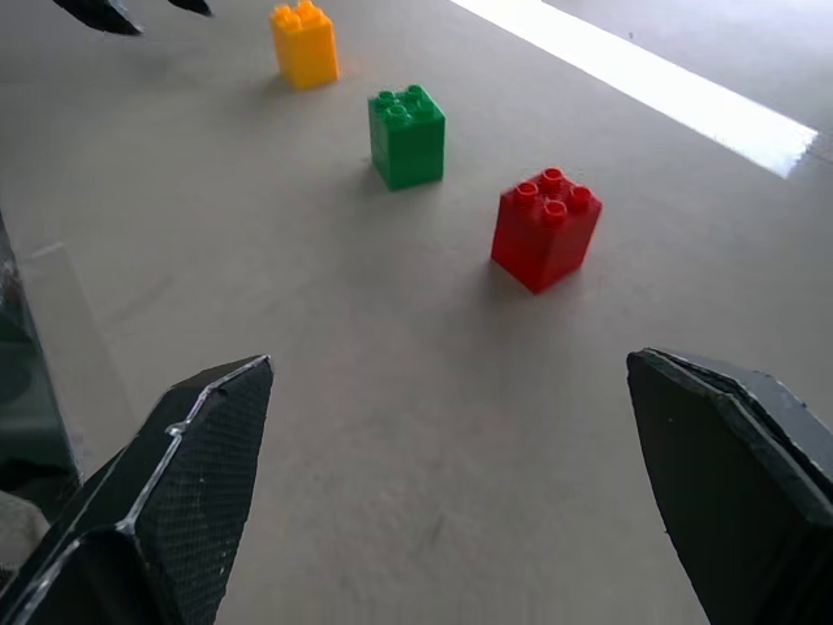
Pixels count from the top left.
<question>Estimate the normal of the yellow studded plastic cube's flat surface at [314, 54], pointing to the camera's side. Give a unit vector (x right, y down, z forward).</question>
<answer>x=0.45, y=0.71, z=-0.54</answer>
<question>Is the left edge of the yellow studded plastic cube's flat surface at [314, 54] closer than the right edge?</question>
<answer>yep</answer>
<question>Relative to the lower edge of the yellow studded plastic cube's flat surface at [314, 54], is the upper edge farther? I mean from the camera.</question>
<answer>nope</answer>
